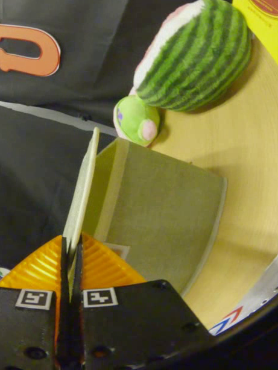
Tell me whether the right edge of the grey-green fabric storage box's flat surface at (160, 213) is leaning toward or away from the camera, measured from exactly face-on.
away

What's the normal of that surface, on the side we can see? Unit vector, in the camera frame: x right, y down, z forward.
[0.57, 0.04, -0.82]

